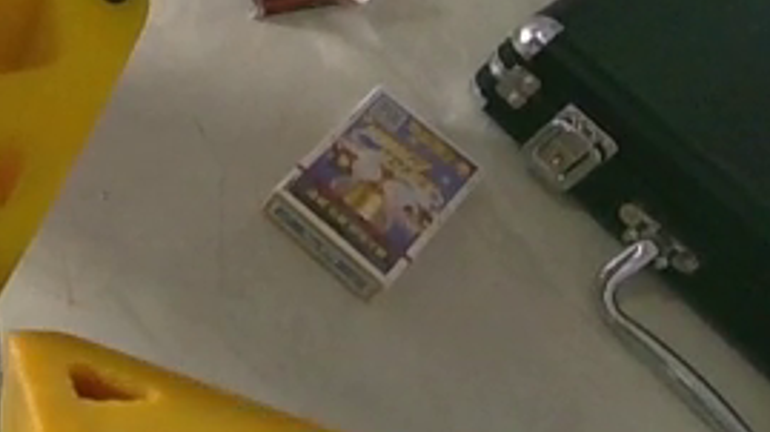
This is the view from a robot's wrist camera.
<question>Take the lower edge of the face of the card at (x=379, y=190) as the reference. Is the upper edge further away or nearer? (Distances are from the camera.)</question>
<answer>further away</answer>
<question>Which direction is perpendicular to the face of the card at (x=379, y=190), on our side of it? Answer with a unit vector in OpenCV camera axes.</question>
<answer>[0.42, -0.44, -0.79]</answer>
